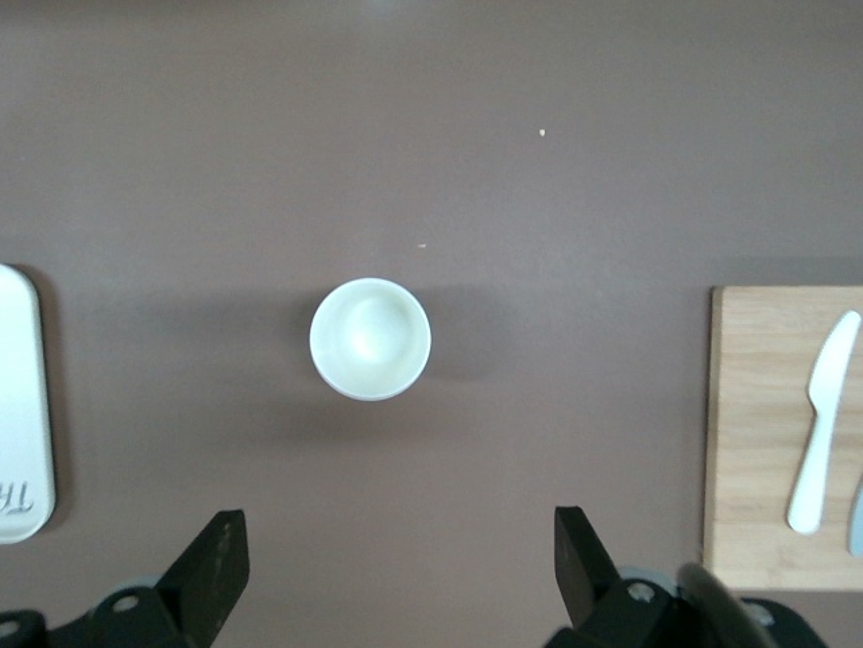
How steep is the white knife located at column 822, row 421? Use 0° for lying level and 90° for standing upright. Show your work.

Ends: upper column 842, row 309; lower column 802, row 534
Axis, lower to upper (right, down, forward): x=0.15, y=-0.99, z=-0.03
Up: x=-0.02, y=0.04, z=-1.00
Result: 1 deg

